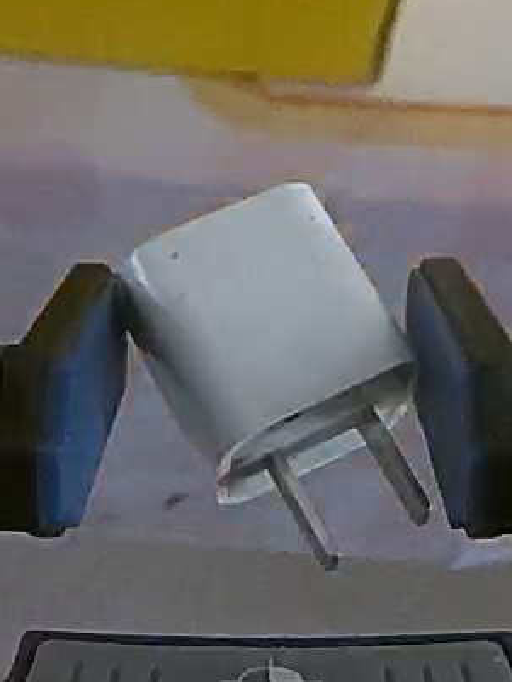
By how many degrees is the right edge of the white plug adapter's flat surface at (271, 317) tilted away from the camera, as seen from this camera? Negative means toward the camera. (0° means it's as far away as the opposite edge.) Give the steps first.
Normal (right, down, forward): [-0.03, -0.40, -0.92]
Result: -1

